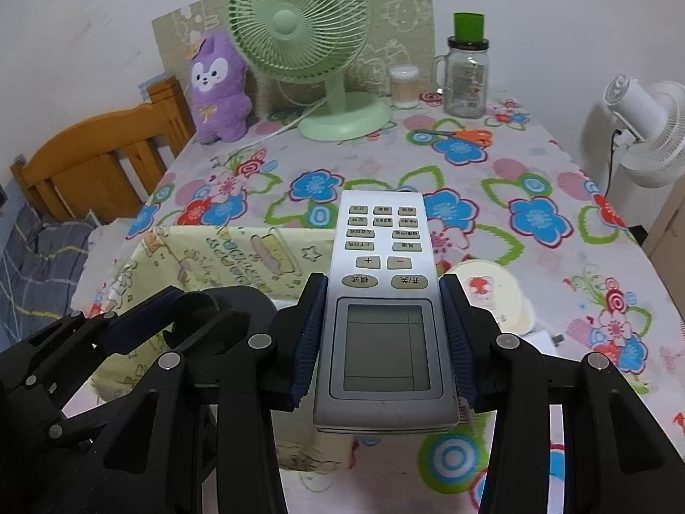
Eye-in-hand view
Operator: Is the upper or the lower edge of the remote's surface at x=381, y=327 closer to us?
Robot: Lower.
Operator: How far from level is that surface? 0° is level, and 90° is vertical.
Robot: 8 deg.
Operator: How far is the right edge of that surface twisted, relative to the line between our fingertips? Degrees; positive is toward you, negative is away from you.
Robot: -2
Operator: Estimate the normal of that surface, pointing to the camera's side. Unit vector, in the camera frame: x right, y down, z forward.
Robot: [-0.05, -0.68, -0.73]
